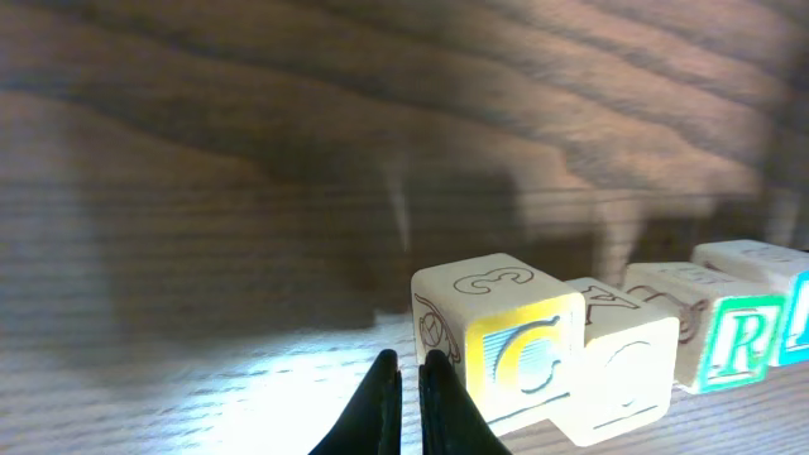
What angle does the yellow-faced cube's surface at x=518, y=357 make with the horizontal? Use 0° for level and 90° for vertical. 4 deg
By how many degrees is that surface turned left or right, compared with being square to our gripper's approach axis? right by 19 deg
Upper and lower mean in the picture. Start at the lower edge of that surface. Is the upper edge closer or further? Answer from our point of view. closer
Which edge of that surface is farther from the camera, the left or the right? right
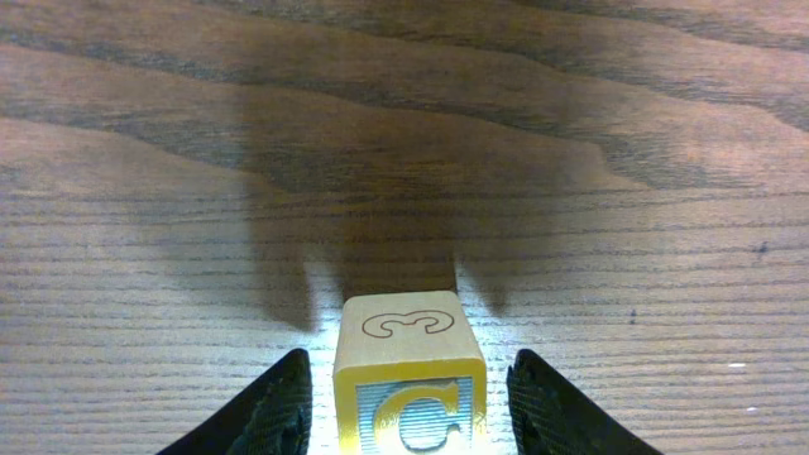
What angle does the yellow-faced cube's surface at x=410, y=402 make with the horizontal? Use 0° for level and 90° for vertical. 1 deg
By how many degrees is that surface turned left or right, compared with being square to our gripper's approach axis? right by 5 deg
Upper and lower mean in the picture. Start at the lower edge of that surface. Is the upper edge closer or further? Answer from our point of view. closer
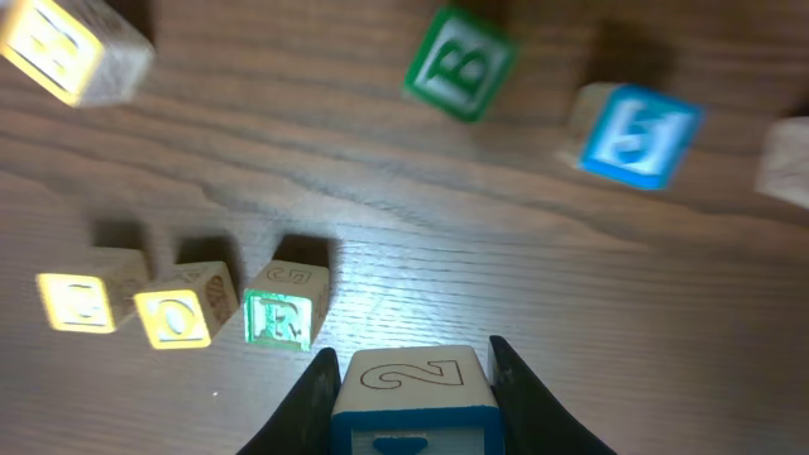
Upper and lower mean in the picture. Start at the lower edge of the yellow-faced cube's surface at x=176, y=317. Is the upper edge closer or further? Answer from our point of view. closer
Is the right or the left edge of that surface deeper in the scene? left
